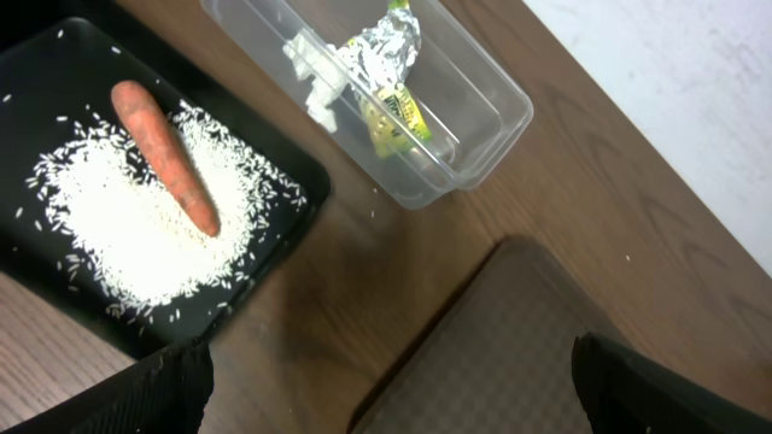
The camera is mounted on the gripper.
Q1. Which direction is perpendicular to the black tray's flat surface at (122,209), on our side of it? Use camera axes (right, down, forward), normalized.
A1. [0.36, -0.30, -0.88]

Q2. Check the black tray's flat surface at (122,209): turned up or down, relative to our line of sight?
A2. Up

